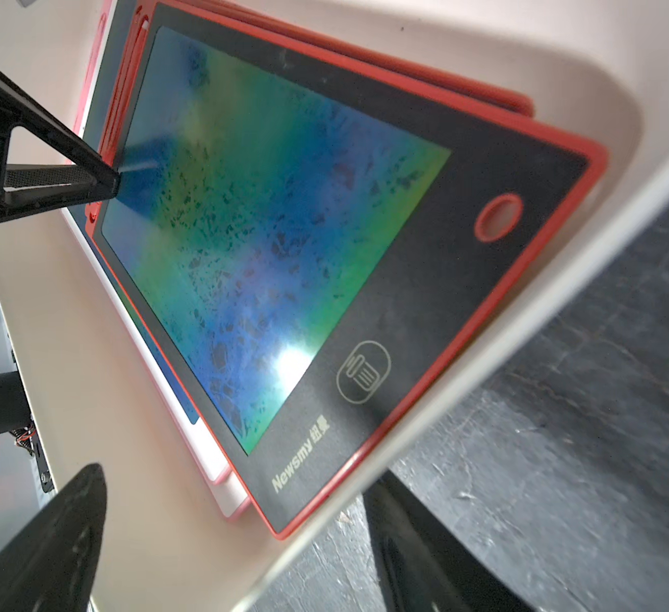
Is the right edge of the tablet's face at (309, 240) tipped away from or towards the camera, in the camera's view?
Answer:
towards the camera
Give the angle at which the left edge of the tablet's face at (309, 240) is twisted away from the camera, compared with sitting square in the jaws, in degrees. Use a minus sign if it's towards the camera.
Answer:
46
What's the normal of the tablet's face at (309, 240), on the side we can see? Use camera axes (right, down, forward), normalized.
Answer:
[-0.51, 0.05, -0.86]
